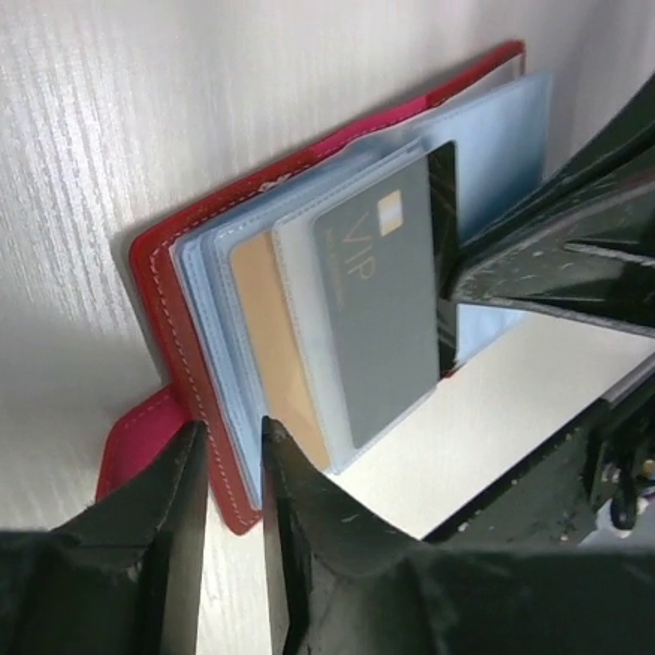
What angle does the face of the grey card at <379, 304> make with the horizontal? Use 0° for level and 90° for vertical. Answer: 2°.
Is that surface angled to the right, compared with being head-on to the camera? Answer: Yes.
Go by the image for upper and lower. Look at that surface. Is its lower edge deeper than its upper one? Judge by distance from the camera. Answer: Yes.
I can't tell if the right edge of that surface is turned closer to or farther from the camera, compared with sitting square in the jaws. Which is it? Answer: Farther.
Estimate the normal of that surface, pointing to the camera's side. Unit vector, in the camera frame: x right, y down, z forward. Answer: x=0.68, y=0.31, z=-0.66
